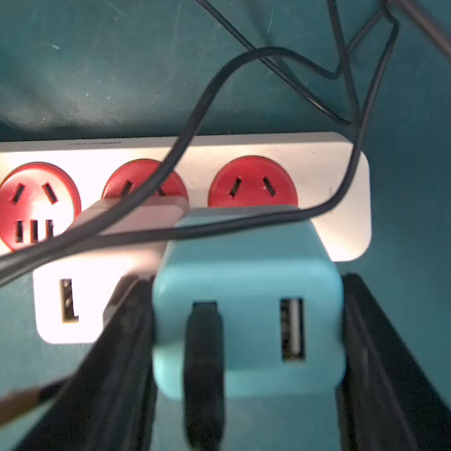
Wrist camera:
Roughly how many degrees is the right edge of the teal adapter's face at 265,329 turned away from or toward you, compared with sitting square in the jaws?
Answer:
1 degree away from me
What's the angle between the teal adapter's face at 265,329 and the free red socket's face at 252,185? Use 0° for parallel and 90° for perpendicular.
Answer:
3 degrees
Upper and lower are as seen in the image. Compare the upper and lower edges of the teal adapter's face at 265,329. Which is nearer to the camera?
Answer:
the upper edge
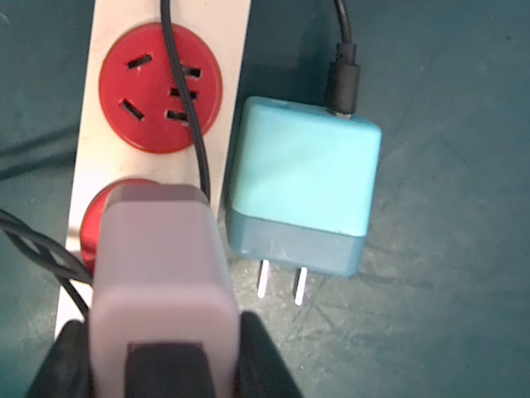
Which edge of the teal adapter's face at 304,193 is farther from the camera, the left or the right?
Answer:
the right edge
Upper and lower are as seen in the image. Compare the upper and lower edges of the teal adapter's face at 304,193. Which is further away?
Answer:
the lower edge
